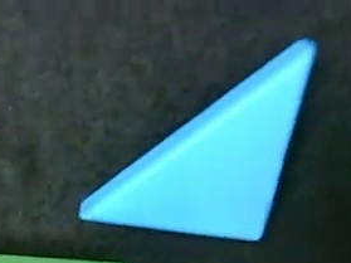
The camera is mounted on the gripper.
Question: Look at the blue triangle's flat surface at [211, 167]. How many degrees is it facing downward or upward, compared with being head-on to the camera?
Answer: 18 degrees downward.

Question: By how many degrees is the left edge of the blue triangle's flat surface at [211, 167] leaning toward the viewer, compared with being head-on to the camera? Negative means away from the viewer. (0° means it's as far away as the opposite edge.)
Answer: 5

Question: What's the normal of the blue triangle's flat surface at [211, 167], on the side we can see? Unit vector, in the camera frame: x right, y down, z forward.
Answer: [0.04, 0.25, -0.97]

